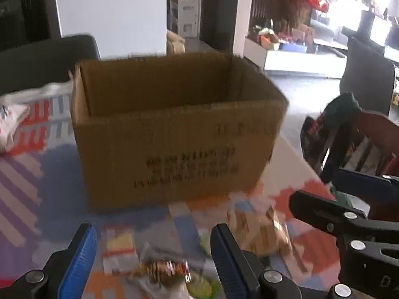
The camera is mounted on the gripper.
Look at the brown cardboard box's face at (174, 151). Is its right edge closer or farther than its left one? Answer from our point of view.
farther
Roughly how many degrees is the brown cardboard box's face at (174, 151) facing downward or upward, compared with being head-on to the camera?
down by 45 degrees
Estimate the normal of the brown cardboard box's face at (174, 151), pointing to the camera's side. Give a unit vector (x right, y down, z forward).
x=0.31, y=0.68, z=-0.67
